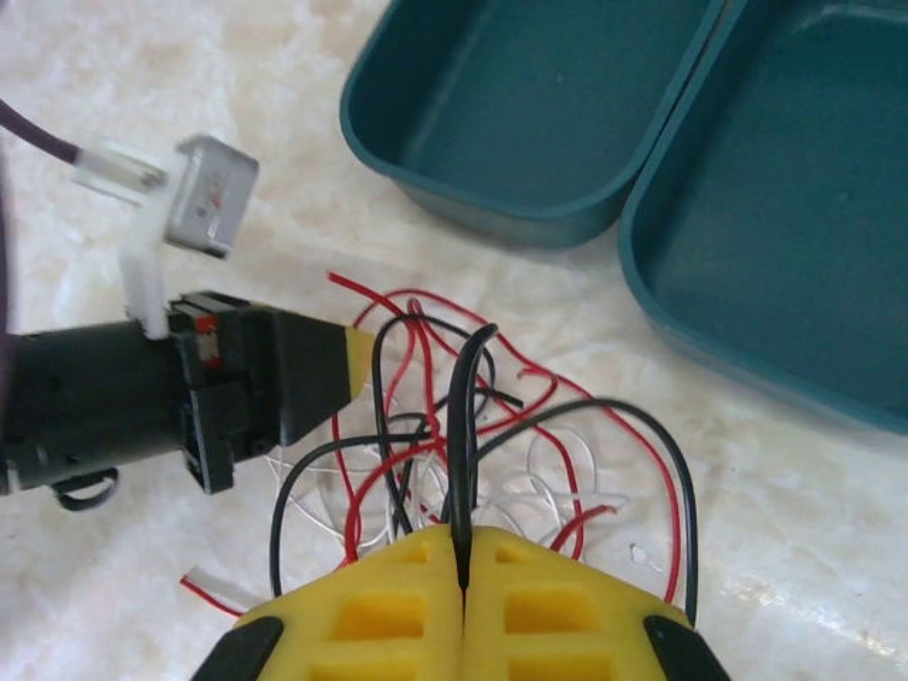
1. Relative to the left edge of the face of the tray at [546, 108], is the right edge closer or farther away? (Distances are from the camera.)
Closer
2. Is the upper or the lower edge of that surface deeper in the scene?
Upper
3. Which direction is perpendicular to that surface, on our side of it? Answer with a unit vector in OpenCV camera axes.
[-0.26, -0.27, -0.93]
